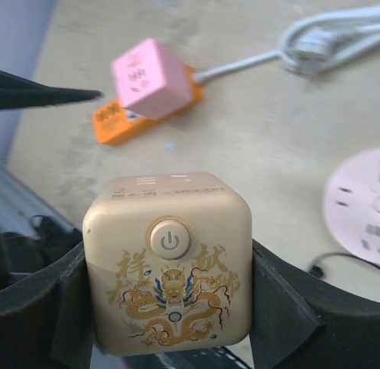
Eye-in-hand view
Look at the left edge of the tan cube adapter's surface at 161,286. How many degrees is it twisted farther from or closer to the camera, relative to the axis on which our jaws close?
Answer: Closer by 3 degrees
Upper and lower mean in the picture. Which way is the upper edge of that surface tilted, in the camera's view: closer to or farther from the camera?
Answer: Closer
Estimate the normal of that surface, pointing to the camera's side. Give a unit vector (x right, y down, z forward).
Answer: [0.10, 0.14, -0.99]
